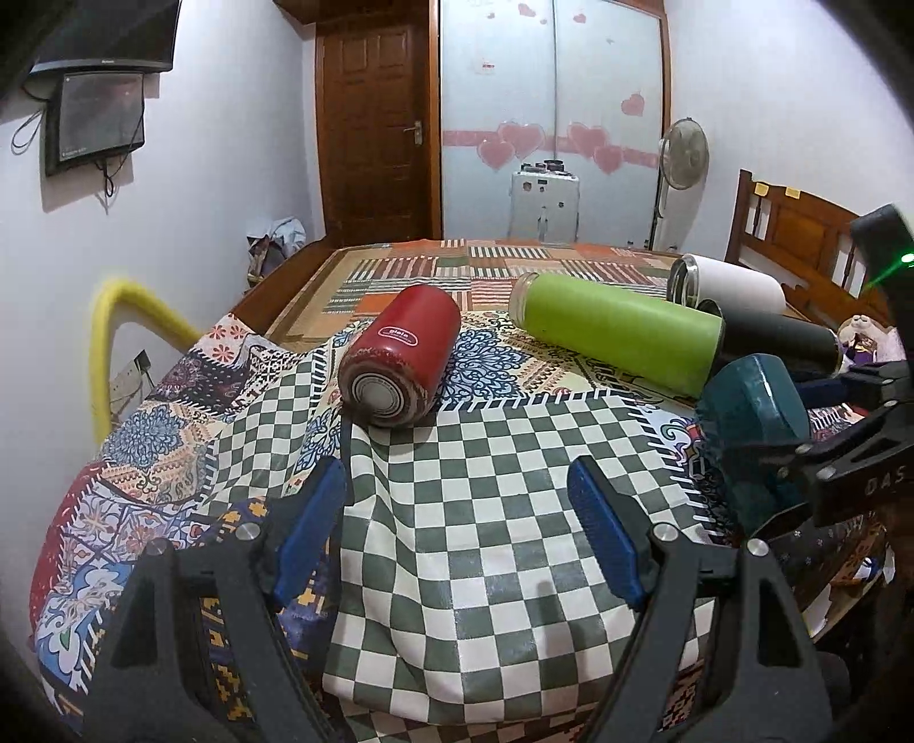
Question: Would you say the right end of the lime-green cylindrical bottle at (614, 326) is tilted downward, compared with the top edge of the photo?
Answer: Yes.

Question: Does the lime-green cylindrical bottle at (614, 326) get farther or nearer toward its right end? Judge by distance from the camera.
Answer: Nearer.

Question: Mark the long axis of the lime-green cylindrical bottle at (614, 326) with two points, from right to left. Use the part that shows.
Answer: (712, 365) and (512, 292)

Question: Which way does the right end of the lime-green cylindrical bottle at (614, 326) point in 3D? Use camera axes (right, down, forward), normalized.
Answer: [0.74, 0.37, -0.56]

